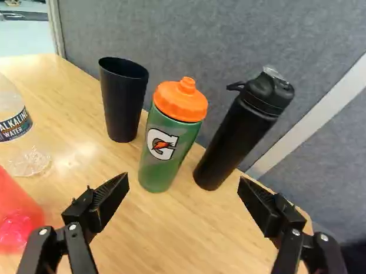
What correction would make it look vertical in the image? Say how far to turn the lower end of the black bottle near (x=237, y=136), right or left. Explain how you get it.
Ends: lower (x=201, y=187); upper (x=282, y=72)
Result: turn it 35° right

